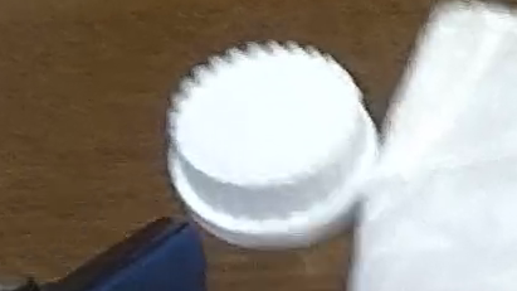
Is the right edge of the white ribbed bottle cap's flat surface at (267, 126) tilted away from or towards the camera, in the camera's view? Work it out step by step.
Normal (right, down, forward): x=-0.19, y=-0.64, z=-0.74
Result: Towards.
